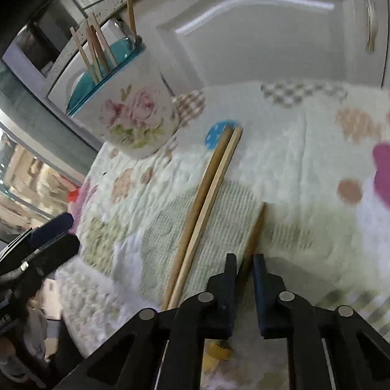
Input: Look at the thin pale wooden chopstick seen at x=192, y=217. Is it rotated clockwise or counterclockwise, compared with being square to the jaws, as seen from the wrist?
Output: clockwise
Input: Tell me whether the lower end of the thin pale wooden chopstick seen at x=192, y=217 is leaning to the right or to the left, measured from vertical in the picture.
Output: to the left
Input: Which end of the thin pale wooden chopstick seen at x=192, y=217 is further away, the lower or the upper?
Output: the upper end
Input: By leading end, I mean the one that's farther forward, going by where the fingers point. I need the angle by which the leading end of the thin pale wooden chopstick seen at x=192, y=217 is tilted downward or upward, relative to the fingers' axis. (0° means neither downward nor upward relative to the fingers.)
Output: 59° upward
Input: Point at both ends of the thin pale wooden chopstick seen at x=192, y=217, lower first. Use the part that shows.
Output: x=163, y=310 and x=229, y=126
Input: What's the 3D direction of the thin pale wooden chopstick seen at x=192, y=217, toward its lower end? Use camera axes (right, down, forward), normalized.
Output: (-0.35, 0.90, -0.26)
